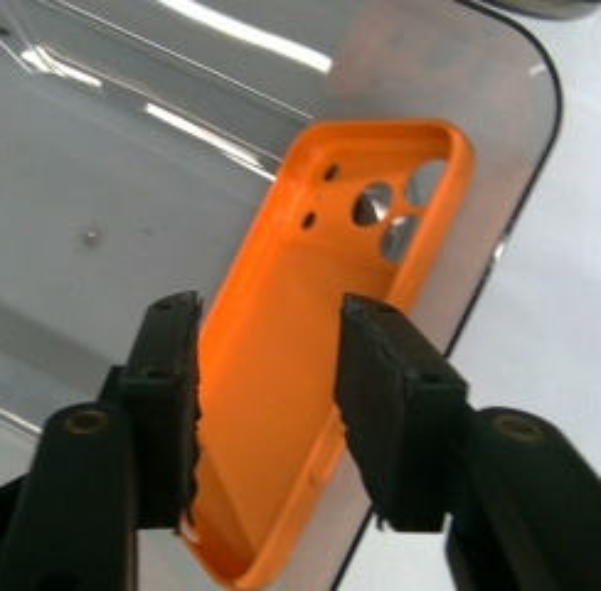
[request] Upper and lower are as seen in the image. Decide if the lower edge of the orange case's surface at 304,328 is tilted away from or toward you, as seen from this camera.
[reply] toward me
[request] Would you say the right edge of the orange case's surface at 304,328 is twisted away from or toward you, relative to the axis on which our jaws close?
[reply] toward me
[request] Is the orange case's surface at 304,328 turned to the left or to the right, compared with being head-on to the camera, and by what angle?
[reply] to the left by 40°
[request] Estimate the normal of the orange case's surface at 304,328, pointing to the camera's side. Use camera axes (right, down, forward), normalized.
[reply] [-0.61, -0.35, -0.71]
